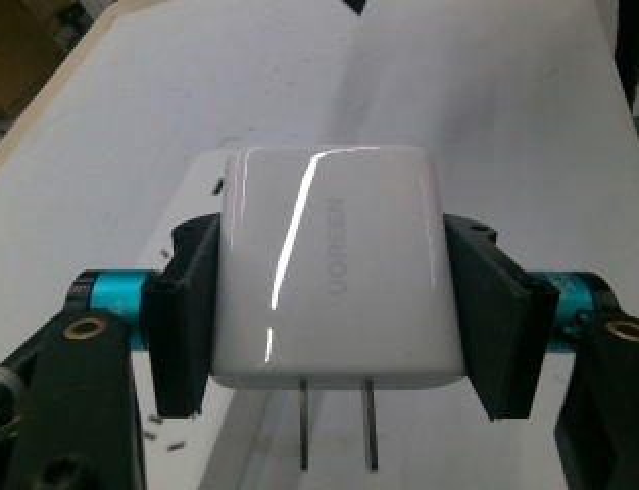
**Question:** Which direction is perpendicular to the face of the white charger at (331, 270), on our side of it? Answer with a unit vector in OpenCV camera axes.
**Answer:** [0.01, -0.38, -0.92]

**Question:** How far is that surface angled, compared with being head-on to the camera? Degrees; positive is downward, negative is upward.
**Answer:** -19

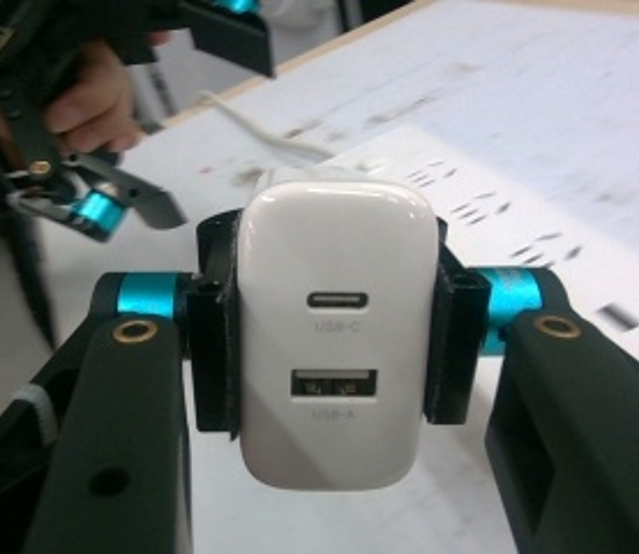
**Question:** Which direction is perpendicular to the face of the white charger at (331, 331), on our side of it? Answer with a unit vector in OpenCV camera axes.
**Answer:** [0.05, 0.21, -0.98]

